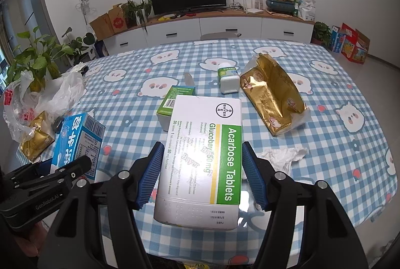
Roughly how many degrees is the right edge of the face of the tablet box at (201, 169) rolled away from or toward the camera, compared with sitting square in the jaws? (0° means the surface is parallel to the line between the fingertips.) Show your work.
Normal (right, down, forward): x=-0.07, y=-0.39, z=-0.92
Line between the fingertips: x=1.00, y=0.00, z=-0.02
Result: toward by 3 deg
